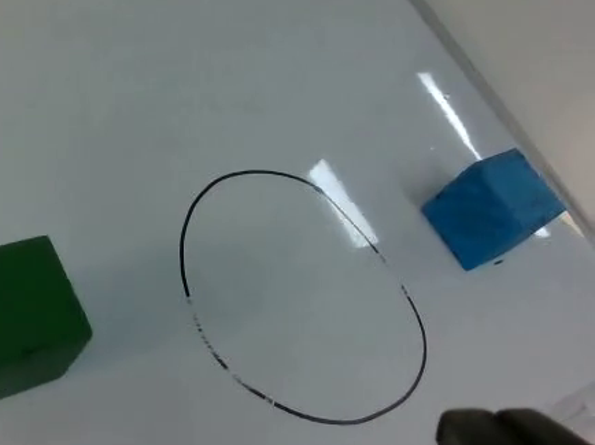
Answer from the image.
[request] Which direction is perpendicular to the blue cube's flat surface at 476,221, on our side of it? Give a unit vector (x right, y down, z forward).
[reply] (-0.66, 0.23, -0.72)
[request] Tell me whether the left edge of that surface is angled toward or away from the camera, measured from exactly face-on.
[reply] away
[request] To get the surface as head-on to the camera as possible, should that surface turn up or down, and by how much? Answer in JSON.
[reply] {"turn": "up", "degrees": 15}
